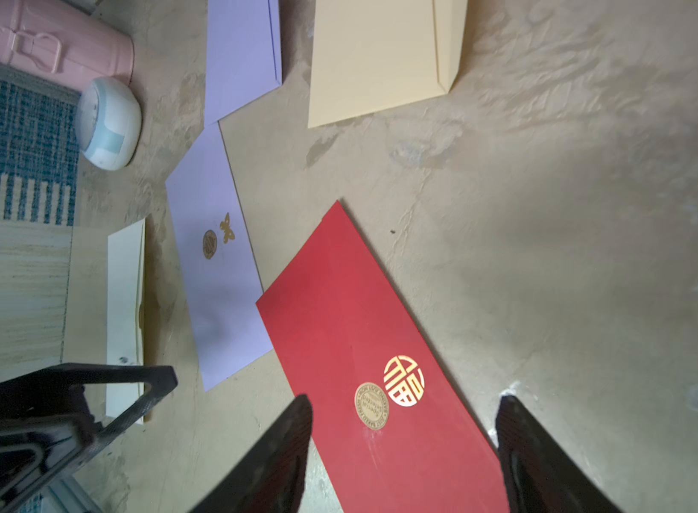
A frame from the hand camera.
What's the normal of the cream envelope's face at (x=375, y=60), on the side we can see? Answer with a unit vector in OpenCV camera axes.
[-0.64, -0.04, -0.77]

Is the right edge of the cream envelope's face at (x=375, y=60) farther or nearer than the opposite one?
nearer

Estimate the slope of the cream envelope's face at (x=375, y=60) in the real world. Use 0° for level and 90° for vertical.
1°

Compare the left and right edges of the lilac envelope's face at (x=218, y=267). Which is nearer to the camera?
right

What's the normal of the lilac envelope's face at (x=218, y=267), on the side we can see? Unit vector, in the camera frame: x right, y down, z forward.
[-0.64, -0.05, -0.77]

